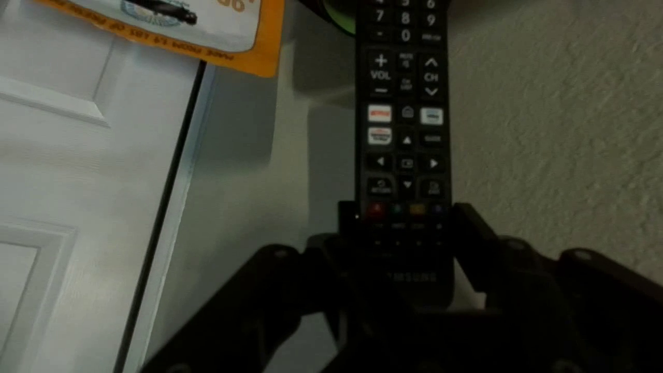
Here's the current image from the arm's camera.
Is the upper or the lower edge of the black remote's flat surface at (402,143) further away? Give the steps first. Normal (right, down, forward): x=0.14, y=-0.16, z=-0.98
Result: upper
